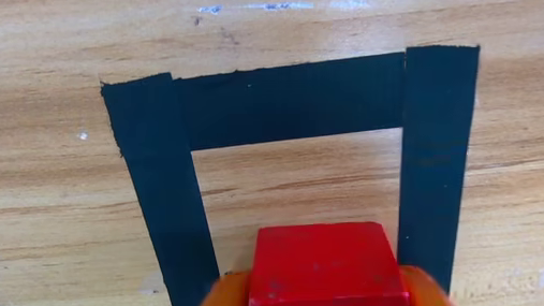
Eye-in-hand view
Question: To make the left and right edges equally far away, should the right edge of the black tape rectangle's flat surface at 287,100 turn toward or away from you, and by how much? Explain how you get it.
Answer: Normal (right, down, forward): [-0.03, 0.30, -0.95]
Result: 0 degrees.

